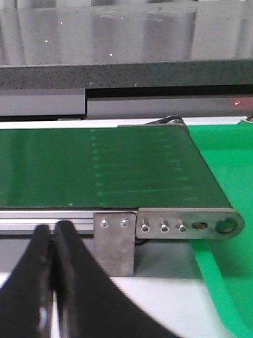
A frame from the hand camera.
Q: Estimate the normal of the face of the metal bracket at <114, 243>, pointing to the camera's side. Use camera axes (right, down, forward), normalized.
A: [0.10, 0.52, -0.85]
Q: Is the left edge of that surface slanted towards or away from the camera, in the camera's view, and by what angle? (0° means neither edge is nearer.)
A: towards the camera by 4 deg
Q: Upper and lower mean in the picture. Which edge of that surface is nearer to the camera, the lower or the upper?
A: the upper edge
